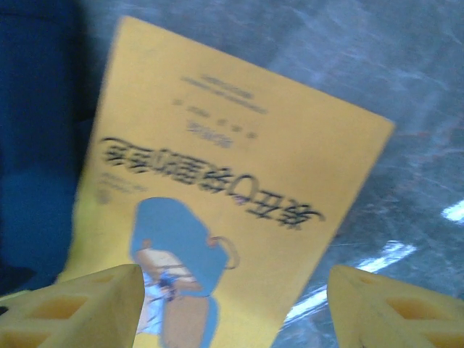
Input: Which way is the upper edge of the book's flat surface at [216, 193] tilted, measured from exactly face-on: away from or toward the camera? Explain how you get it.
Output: Normal (right, down, forward): [-0.33, 0.18, -0.93]
Result: Toward
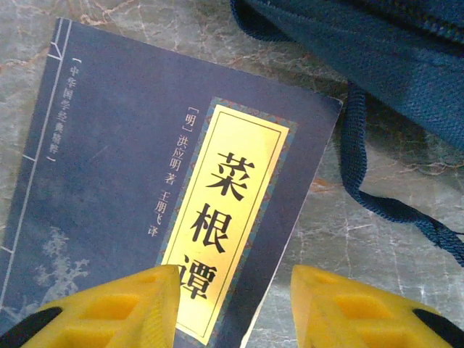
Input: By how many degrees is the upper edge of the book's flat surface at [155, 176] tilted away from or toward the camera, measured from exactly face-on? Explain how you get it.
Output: Normal (right, down, forward): [-0.23, 0.01, -0.97]
Result: Toward by 1 degree
